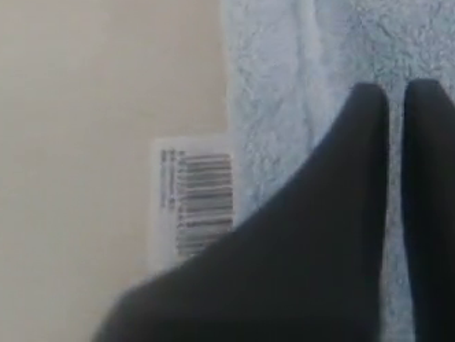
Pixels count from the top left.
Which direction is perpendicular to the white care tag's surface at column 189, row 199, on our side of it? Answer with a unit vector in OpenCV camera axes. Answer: x=-0.33, y=0.09, z=-0.94
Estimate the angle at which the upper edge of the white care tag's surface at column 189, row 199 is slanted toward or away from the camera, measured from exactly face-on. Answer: Toward the camera by 7 deg.
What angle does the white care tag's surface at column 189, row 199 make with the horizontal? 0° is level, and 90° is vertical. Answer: 2 deg.
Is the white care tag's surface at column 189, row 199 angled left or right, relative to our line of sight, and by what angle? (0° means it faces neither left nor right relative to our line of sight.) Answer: Left by 22 deg.
